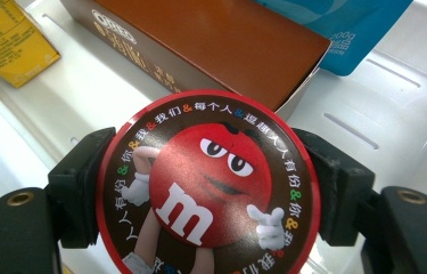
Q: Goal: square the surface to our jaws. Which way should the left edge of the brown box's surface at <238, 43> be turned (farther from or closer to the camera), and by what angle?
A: Turn it closer to the camera by 7 degrees
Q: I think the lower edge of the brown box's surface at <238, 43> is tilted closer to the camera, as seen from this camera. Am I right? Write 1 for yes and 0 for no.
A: 1
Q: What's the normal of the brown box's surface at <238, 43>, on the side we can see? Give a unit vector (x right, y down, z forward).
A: (-0.01, -0.36, -0.93)
